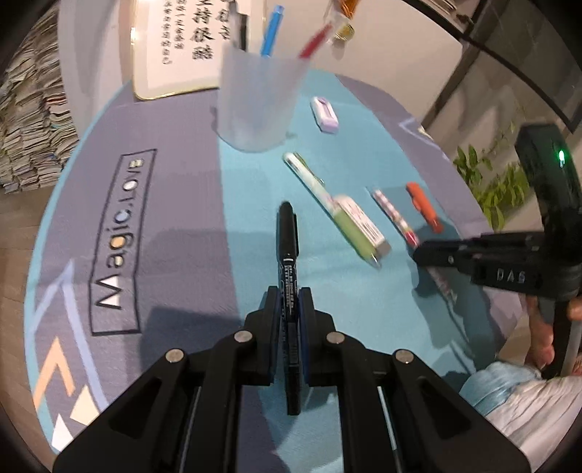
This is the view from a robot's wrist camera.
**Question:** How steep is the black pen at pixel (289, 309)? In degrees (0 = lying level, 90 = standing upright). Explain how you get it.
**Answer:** Ends: upper (286, 201); lower (293, 415)
Axis, lower to upper (right, down, forward): [-0.03, -0.83, 0.55]
Up: [0.24, -0.50, -0.83]
Result: 3 deg

